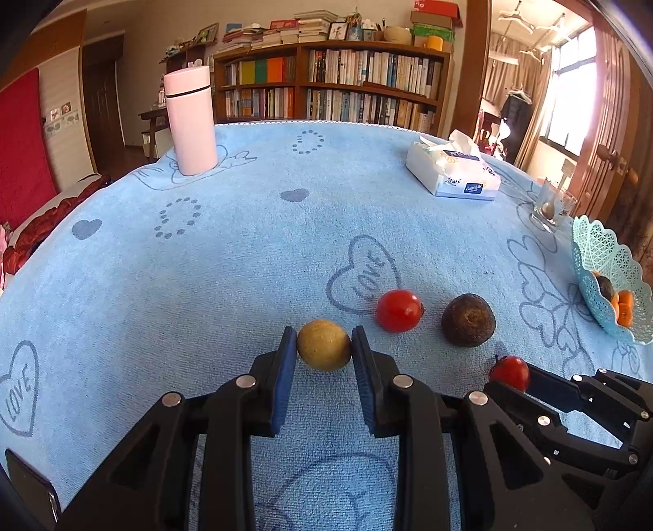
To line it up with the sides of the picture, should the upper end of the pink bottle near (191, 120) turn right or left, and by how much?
Turn it right by 10°
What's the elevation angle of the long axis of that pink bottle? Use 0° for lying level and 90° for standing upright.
85°
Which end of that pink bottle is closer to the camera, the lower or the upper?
The upper end
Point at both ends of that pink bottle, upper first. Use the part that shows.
(184, 68) and (202, 172)
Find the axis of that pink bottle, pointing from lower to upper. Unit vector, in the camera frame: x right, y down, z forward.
(0.08, -0.61, -0.79)
